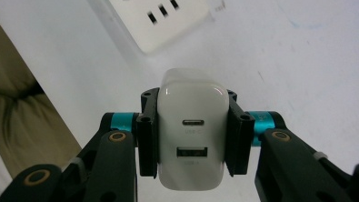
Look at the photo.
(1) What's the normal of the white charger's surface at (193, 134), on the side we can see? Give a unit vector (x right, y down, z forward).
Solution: x=0.04, y=0.28, z=-0.96
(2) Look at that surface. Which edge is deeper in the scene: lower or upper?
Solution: Lower
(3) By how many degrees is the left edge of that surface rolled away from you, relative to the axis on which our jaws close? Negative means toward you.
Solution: 2
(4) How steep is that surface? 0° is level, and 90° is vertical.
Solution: 12°
